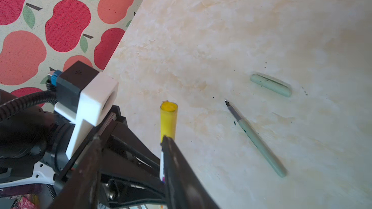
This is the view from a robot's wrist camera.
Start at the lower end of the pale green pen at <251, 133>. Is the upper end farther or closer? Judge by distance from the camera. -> Farther.
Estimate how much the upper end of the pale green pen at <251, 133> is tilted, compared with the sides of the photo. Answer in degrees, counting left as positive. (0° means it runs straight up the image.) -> 39
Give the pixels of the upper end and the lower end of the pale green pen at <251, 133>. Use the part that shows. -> <224, 100> and <285, 176>
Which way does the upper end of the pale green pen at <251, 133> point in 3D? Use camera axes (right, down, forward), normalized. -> (-0.47, -0.78, 0.40)
